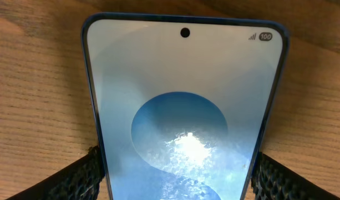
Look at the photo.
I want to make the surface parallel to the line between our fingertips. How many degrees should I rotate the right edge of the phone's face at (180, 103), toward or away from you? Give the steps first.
Normal (right, down, forward): x=-0.06, y=0.39, z=-0.92
Line between the fingertips: x=1.00, y=0.01, z=-0.05
Result: turn it away from me by 1 deg
